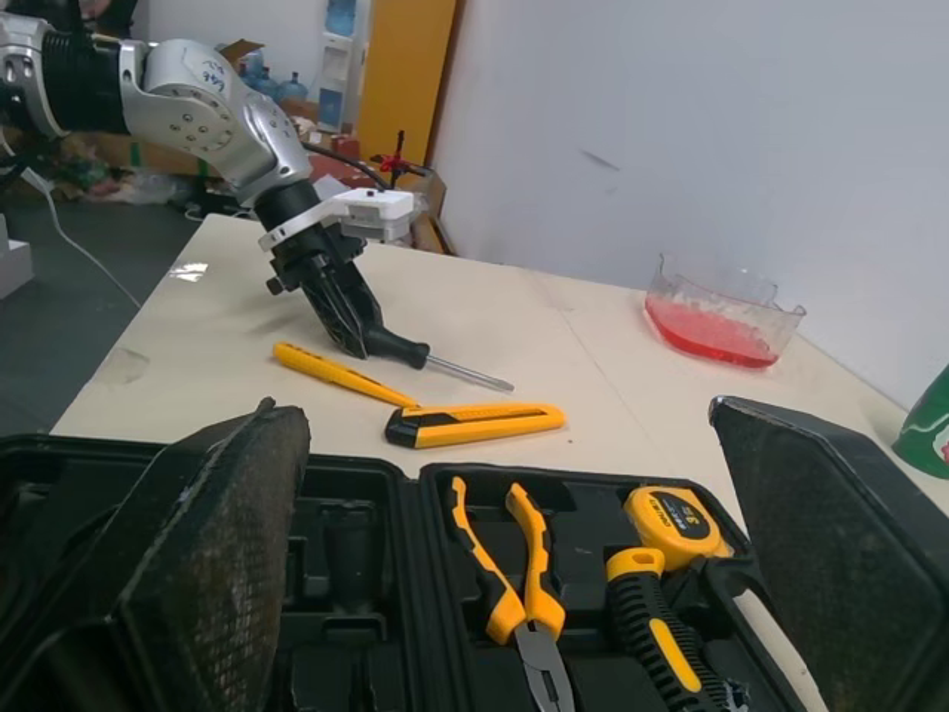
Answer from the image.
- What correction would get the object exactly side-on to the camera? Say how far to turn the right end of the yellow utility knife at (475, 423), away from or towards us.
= turn it 35° towards us
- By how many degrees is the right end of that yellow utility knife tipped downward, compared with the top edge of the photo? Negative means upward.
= -6
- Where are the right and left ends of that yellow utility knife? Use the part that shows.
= (565, 413) and (386, 433)
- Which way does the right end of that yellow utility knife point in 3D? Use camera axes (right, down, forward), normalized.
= x=0.82, y=-0.02, z=0.57
